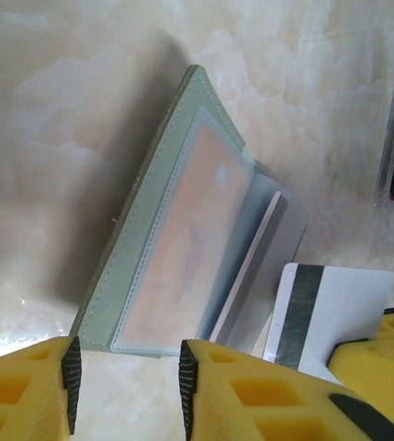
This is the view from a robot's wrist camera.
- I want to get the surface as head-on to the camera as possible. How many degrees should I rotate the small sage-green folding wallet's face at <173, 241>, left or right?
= turn it 53° left
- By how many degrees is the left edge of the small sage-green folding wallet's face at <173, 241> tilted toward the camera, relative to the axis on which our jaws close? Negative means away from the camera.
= 45
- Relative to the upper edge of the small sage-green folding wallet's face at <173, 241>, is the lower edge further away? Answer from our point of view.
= yes
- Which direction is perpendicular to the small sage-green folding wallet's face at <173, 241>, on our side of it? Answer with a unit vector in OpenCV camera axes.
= (0.82, 0.21, -0.54)
